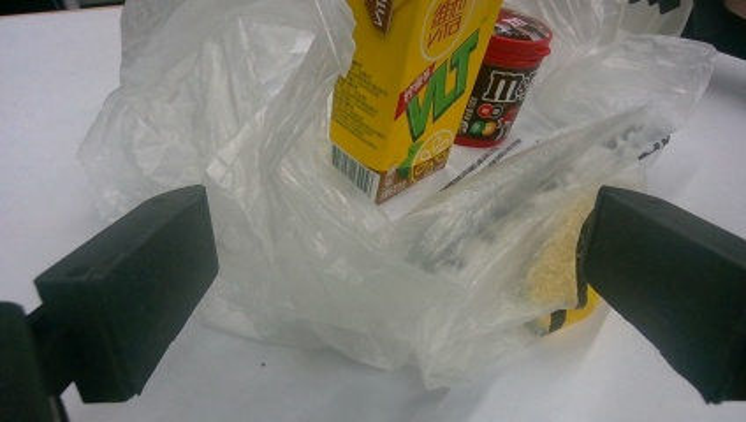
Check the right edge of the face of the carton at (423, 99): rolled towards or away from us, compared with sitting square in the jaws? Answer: Away from us.
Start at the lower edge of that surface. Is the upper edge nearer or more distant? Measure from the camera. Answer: Nearer.
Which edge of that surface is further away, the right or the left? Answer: The right edge.
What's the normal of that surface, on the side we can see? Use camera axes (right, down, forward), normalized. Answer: [0.68, 0.57, -0.46]
